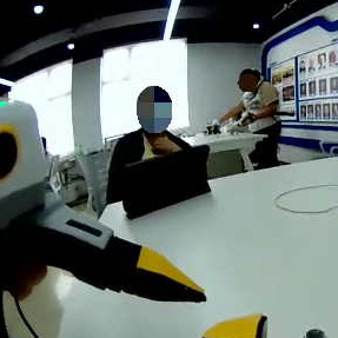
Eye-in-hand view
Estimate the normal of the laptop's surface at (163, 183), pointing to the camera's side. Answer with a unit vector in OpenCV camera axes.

(0.38, 0.29, -0.88)

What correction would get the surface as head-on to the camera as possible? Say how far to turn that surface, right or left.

Turn it 23° left

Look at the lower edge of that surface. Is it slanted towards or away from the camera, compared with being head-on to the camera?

Away

